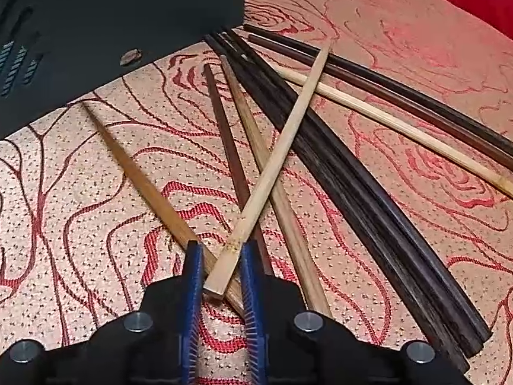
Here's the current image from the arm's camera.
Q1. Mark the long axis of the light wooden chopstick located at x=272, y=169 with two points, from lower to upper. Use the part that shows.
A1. x=209, y=295 and x=329, y=41

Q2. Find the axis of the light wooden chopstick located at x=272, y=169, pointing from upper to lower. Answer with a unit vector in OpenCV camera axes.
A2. [-0.36, 0.72, -0.59]

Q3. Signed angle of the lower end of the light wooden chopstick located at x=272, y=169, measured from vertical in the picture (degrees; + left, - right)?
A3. 25

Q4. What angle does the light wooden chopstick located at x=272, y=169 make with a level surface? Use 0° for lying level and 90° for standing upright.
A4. 0°

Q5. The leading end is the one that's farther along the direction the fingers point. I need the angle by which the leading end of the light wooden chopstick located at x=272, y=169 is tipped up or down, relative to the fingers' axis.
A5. up by 33°

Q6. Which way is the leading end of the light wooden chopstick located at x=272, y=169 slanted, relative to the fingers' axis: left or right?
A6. right

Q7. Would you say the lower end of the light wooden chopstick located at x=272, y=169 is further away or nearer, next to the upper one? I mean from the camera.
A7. nearer

